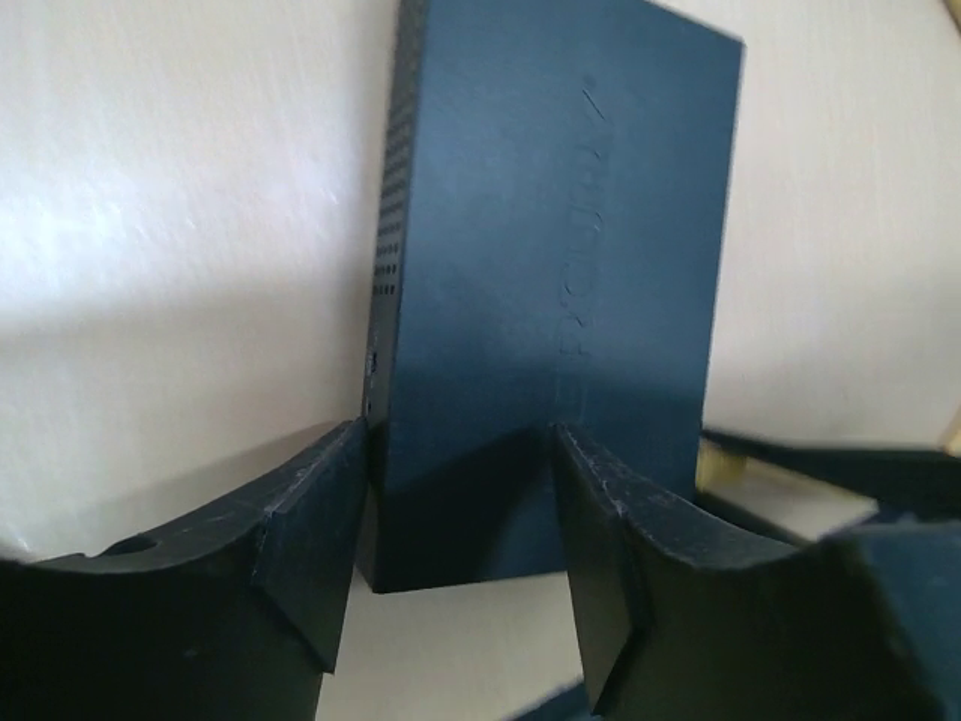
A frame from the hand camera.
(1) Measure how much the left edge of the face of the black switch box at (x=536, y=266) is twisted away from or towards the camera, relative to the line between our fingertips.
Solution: Towards the camera by 25 degrees
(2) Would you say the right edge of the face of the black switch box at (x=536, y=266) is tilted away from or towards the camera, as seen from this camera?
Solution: Away from the camera
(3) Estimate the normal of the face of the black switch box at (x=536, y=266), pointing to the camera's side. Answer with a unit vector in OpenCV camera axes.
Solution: (0.42, 0.11, -0.90)
